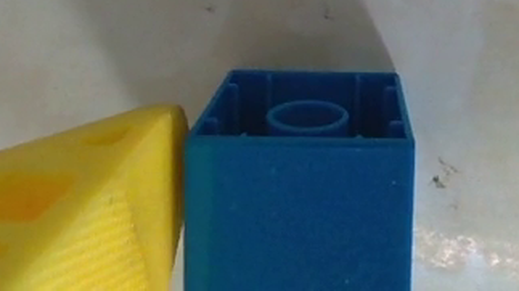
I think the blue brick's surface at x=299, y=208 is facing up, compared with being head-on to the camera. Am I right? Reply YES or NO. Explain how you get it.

Normal (right, down, forward): (-0.21, 0.36, -0.91)
Result: NO

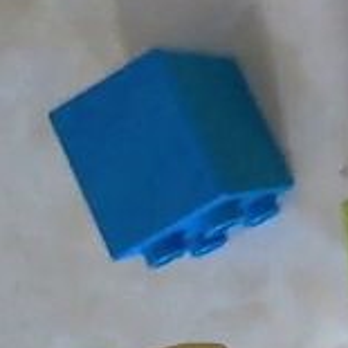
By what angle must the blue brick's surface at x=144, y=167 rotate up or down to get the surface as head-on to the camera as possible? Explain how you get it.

Normal (right, down, forward): (-0.58, 0.03, -0.81)
Result: Turn it 2 deg up.

